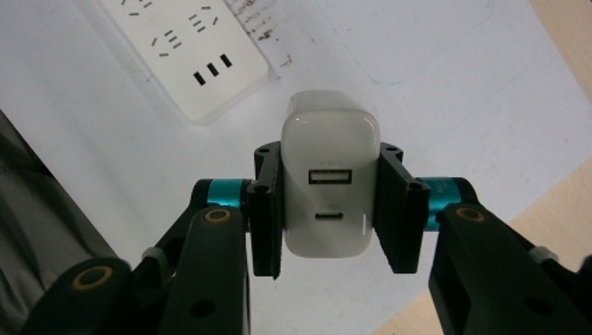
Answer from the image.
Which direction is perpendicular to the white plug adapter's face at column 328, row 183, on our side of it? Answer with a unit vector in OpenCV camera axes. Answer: (-0.02, 0.30, -0.95)
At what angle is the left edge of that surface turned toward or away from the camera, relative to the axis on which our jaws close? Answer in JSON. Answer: {"direction": "away", "degrees": 1}
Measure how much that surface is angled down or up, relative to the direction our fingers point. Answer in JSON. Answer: {"direction": "none", "degrees": 0}
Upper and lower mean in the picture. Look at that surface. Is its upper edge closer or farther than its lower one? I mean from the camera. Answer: closer
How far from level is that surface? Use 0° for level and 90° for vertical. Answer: 19°
